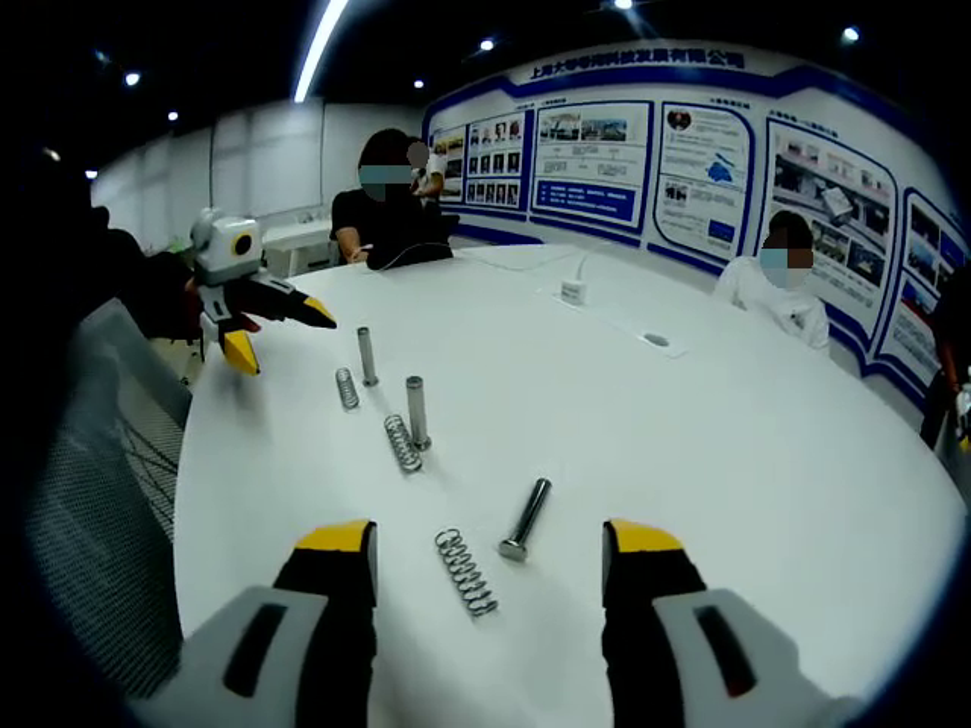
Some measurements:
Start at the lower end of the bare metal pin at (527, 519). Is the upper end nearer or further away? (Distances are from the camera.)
Further away
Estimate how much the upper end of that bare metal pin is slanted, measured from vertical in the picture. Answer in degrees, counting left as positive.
-25
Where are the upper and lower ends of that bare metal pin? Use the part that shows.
(545, 478) and (508, 559)
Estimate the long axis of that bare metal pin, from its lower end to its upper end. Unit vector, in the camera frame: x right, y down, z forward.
x=0.42, y=-0.37, z=0.83
